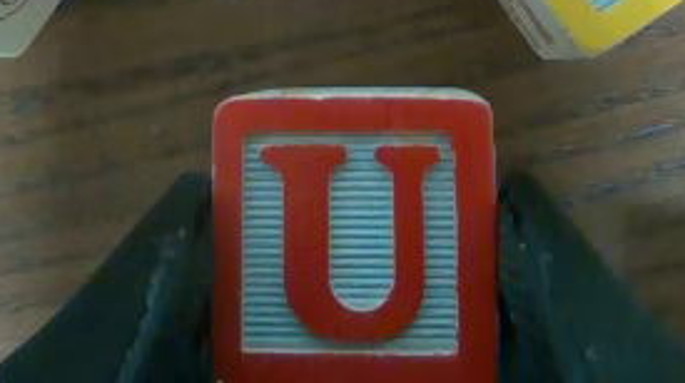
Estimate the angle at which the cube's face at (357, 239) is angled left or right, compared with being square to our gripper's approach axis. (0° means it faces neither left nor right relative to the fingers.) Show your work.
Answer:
Normal (right, down, forward): (-0.03, 0.09, -1.00)
Fingers: (0.00, -0.69, 0.72)
Result: left by 3°
